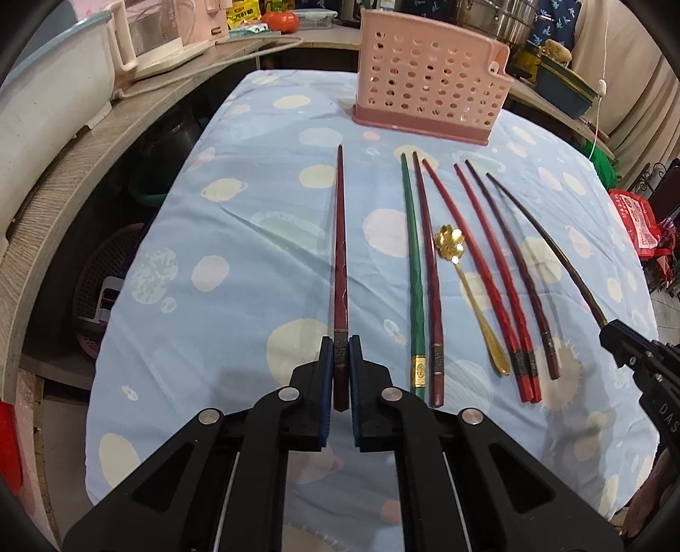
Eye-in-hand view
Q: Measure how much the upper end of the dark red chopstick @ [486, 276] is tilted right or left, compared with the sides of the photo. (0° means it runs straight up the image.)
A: 23° left.
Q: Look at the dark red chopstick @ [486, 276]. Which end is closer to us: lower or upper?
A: Lower.
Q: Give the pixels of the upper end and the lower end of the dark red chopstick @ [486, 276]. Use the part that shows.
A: [423, 159] and [527, 402]
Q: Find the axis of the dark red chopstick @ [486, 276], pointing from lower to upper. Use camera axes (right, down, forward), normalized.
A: [-0.18, -0.87, 0.46]
